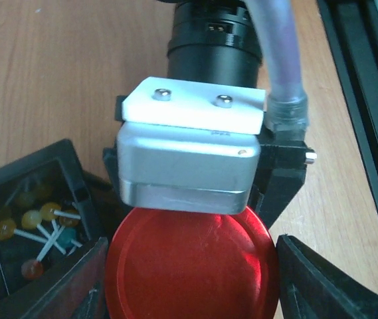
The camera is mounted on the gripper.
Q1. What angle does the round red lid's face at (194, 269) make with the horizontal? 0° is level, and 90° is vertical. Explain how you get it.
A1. Normal (right, down, forward): [-0.04, -0.14, -0.99]
Up: [-0.01, -0.21, -0.98]
Result: 5°

